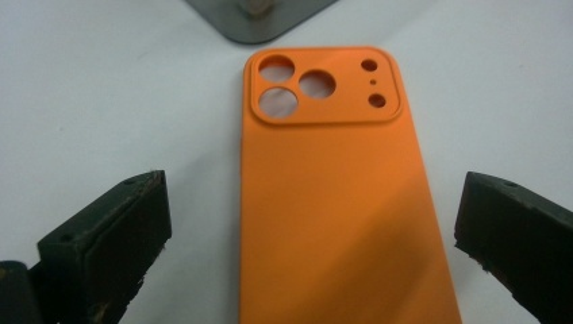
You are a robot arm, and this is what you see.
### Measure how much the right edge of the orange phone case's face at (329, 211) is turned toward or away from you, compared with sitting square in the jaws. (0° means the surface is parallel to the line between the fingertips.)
1 degree away.

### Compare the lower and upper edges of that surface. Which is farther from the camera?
Upper.

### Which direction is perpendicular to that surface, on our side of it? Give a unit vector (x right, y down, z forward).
(0.03, -0.38, -0.92)

